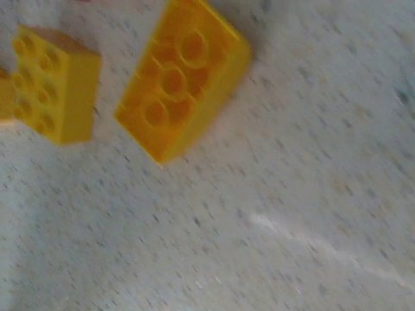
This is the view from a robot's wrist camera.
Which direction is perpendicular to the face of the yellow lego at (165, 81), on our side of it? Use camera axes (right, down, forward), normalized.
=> (-0.57, 0.15, -0.80)
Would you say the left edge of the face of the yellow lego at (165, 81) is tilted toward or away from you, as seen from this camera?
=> Away from me.
